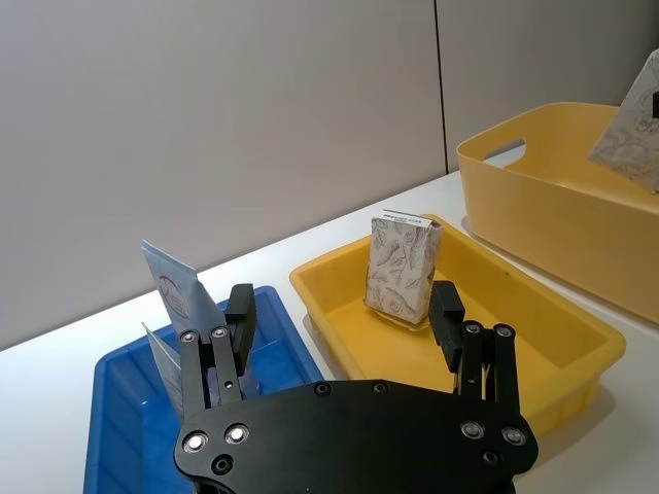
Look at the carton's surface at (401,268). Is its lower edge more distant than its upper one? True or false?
True
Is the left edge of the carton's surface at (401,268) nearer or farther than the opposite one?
Farther
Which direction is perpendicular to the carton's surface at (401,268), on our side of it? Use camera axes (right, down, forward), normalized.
x=-0.64, y=0.19, z=-0.75
